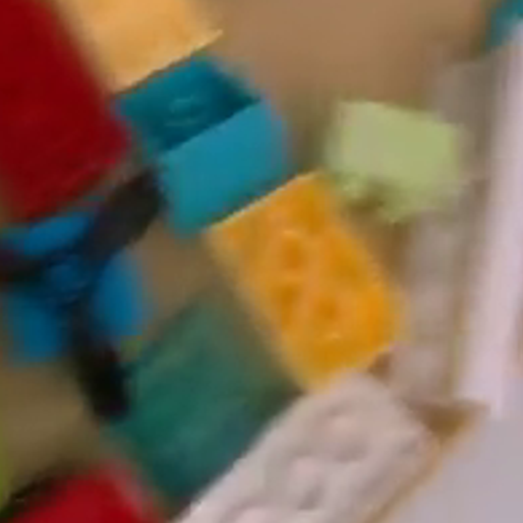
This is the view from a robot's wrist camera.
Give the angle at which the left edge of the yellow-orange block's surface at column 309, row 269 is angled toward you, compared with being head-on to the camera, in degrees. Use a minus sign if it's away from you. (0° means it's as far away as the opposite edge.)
15
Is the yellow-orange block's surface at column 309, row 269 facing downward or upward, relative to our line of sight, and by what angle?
upward by 6 degrees
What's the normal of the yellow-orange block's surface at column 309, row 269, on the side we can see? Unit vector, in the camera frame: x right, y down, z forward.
x=0.22, y=-0.11, z=-0.97
